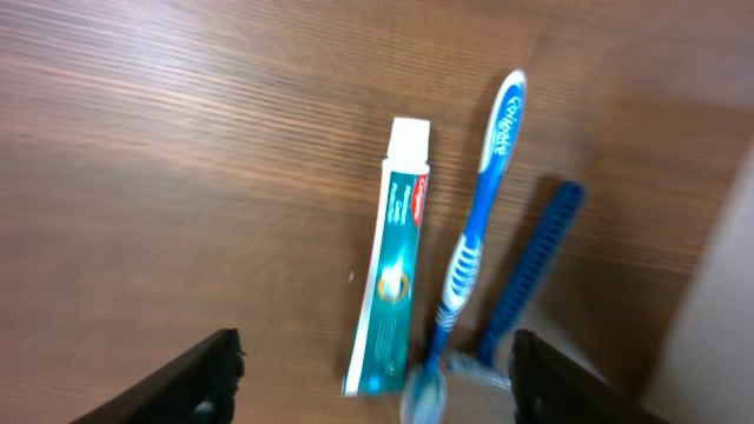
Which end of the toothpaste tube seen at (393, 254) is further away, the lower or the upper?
the lower end

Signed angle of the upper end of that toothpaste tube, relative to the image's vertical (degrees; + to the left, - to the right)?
-7

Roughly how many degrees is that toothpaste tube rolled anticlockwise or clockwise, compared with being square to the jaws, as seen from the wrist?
clockwise by 6°

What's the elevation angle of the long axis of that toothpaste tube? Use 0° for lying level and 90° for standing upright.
1°

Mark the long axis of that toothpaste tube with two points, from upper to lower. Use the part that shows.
(410, 118) and (374, 400)

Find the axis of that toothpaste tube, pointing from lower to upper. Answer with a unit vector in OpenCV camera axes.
[0.11, -0.97, -0.23]

